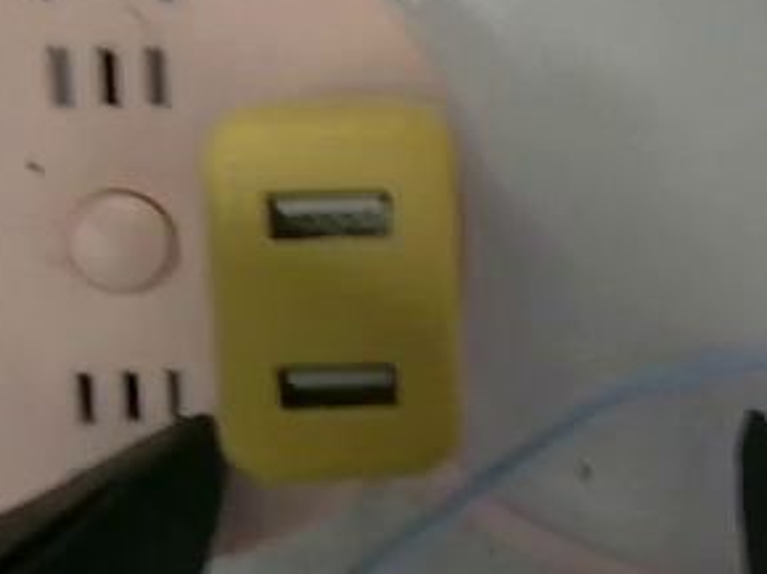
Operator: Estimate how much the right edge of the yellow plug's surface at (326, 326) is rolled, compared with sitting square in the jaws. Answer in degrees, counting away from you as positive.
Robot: 7
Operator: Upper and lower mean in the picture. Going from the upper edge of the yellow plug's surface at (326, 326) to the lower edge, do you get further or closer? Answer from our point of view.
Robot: Further.
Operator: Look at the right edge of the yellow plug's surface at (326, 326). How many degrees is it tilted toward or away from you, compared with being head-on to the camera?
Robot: 3 degrees toward.
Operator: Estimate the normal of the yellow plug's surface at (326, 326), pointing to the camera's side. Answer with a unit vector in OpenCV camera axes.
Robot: (0.00, 0.18, -0.98)
